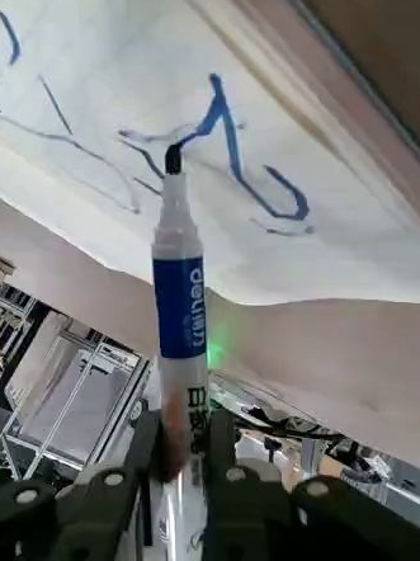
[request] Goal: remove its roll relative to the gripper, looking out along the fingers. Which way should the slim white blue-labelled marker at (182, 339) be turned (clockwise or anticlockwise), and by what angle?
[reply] Turn it clockwise by 1°.
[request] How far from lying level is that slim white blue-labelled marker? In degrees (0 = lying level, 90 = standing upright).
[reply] 50°.
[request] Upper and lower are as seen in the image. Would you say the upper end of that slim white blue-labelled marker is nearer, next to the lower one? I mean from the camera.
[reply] Yep.
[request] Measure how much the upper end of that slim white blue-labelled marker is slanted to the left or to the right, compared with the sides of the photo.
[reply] Left by 3°.
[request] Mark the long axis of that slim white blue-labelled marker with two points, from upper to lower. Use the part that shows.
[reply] (173, 145) and (193, 559)
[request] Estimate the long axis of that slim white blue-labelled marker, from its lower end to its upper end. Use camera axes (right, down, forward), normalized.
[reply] x=-0.04, y=-0.97, z=-0.24
